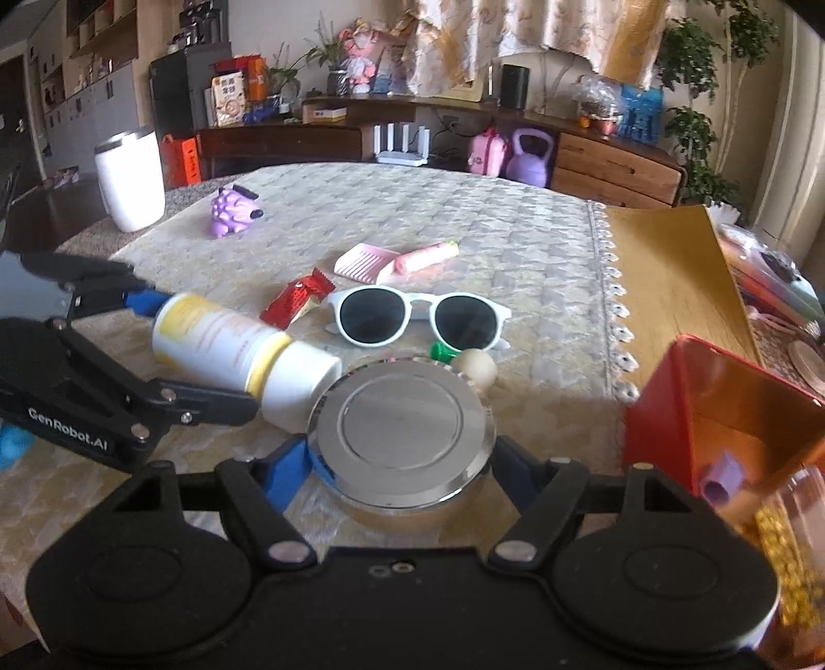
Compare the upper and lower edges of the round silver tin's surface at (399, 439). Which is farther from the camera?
The upper edge

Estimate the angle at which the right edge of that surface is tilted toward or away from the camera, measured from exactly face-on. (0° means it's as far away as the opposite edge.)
Toward the camera by 4 degrees

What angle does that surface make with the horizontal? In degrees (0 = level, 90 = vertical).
6 degrees

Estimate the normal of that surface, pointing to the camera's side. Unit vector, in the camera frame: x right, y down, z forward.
[-0.03, -0.71, -0.70]

